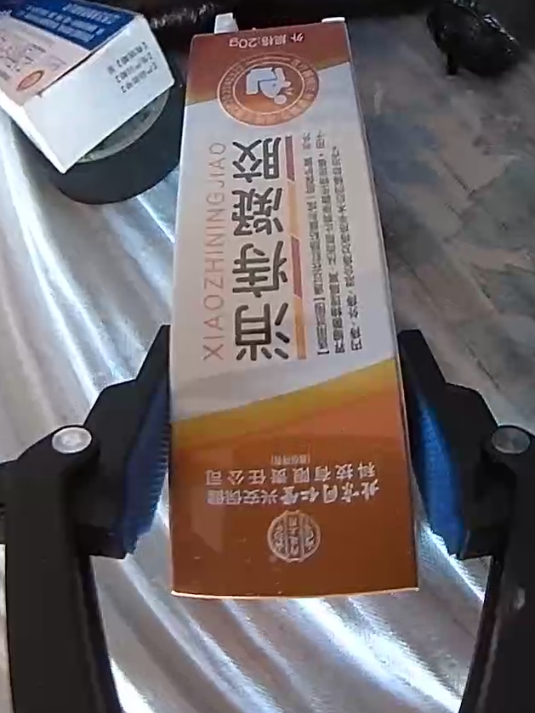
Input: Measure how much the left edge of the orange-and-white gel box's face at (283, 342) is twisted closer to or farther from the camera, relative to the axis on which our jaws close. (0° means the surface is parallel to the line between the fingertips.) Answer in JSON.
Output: {"direction": "farther", "degrees": 6}
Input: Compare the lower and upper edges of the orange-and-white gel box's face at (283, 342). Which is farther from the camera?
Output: the upper edge
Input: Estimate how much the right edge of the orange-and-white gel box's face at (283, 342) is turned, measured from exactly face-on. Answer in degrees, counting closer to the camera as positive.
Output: 6
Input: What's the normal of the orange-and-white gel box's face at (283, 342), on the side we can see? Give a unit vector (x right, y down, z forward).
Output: [-0.13, -0.25, -0.96]
